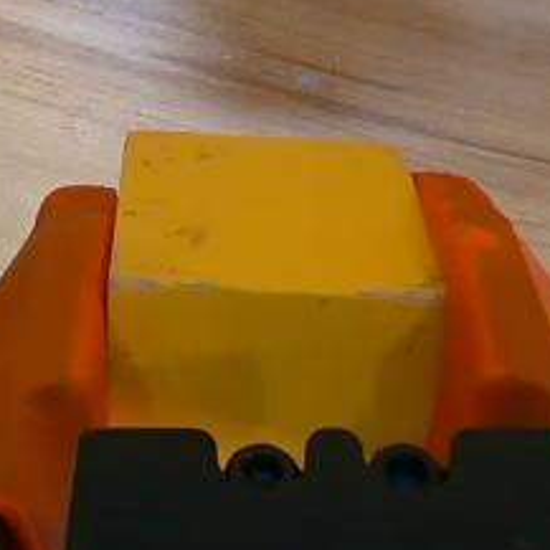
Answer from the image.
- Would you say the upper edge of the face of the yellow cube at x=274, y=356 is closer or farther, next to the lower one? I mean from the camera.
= Closer.
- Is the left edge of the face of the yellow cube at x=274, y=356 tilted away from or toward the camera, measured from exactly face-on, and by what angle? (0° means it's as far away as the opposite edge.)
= Toward the camera by 4°.
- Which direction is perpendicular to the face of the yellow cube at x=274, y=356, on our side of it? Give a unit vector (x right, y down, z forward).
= [0.05, 0.52, -0.85]
